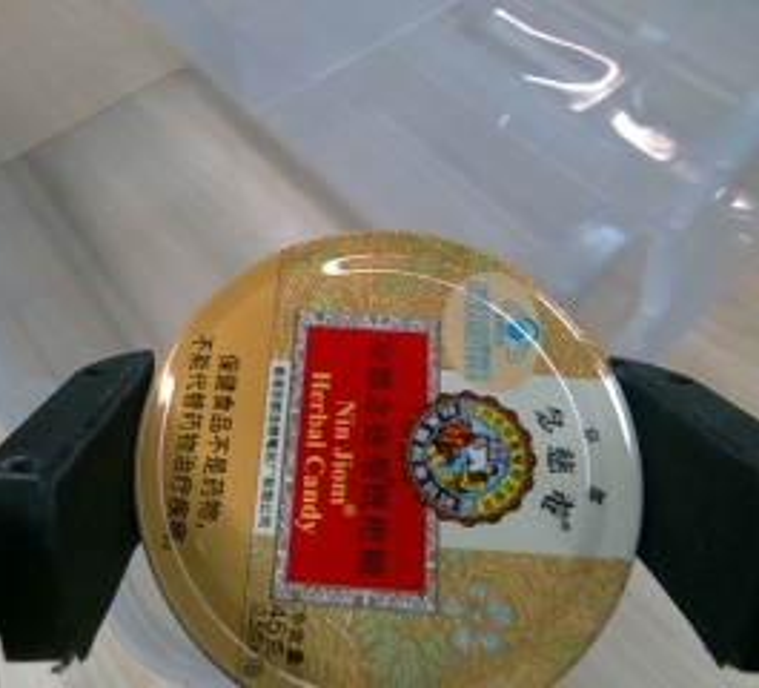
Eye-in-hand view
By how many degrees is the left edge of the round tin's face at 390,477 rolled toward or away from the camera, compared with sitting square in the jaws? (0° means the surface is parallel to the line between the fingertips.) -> 1° away from the camera
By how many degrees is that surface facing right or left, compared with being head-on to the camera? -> 6° right
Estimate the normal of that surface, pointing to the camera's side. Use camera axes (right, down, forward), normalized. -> (0.09, -0.31, -0.95)
